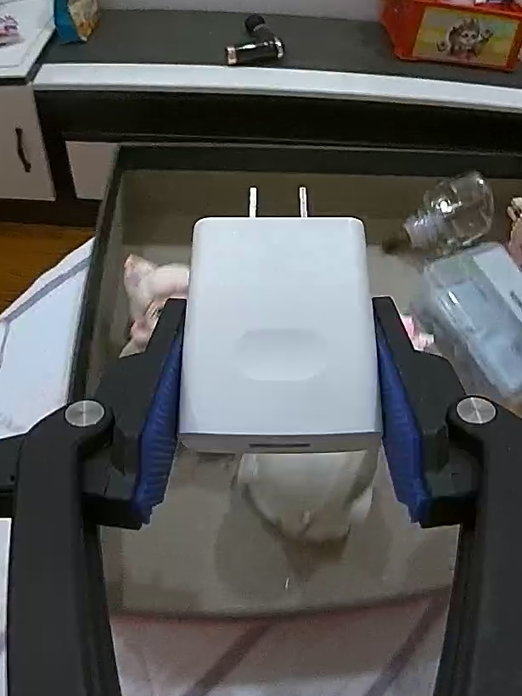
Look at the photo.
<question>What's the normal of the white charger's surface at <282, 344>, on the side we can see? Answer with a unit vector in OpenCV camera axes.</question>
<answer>[-0.05, -0.30, -0.95]</answer>
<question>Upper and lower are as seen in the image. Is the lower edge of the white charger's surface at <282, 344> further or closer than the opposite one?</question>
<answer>Closer.</answer>
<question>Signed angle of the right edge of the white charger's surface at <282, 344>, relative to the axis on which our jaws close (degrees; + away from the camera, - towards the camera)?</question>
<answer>-2</answer>
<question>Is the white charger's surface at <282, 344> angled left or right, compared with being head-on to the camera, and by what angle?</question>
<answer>Left by 1 degree.</answer>
